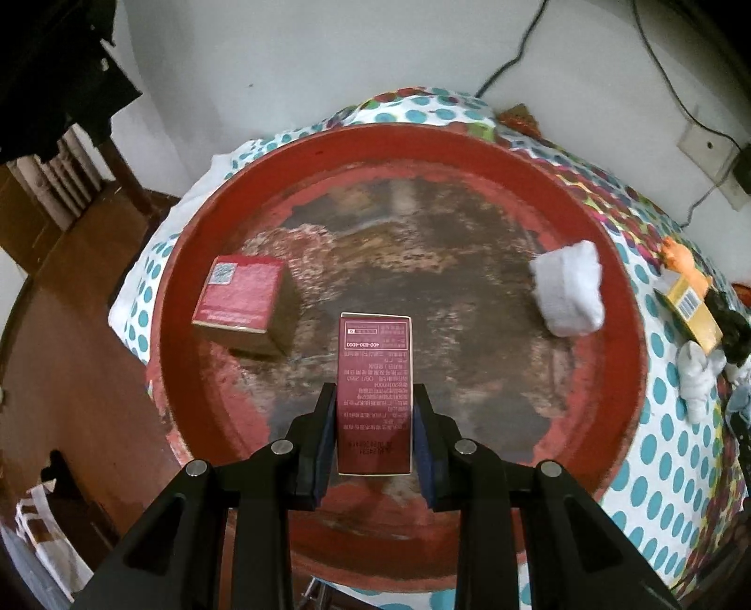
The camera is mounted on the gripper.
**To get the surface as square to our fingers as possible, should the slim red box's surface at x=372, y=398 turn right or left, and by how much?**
turn it 7 degrees left

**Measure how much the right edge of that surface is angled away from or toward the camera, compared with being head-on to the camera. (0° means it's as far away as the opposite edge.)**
6 degrees away

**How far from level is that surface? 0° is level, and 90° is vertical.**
11 degrees

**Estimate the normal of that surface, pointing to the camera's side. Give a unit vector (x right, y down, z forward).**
[0.12, -0.33, -0.94]

